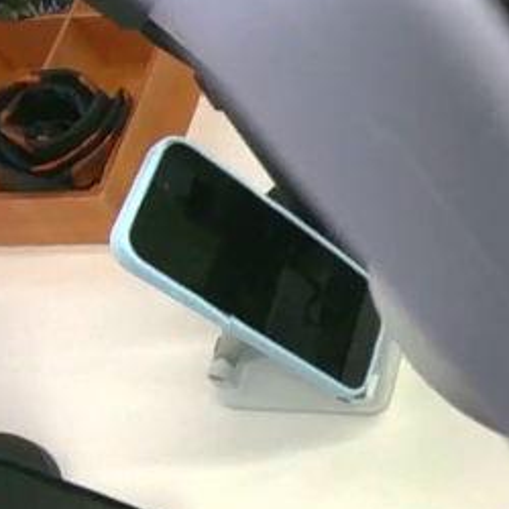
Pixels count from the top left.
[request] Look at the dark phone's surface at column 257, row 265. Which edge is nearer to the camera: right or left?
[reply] the left edge
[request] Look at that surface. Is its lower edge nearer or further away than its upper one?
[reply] nearer
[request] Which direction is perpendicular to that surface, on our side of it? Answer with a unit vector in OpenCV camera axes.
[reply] x=0.61, y=-0.27, z=-0.75
